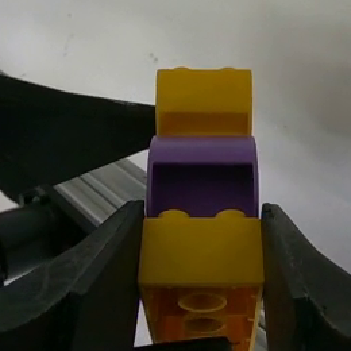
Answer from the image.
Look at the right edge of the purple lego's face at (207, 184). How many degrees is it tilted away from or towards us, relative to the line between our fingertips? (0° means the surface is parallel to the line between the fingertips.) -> Away by 3°.
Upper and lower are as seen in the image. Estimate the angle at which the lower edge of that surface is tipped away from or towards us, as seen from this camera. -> Towards by 10°.
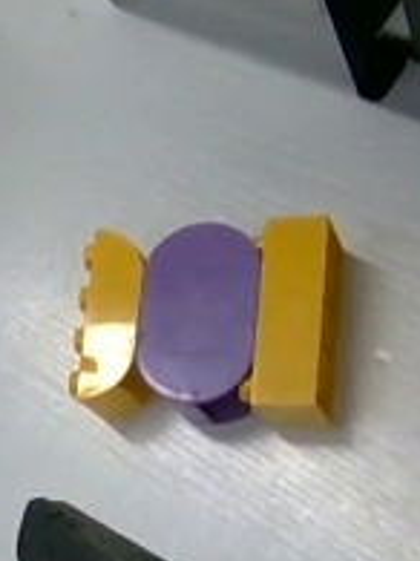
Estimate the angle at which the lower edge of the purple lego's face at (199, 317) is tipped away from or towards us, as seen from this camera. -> Towards by 19°.
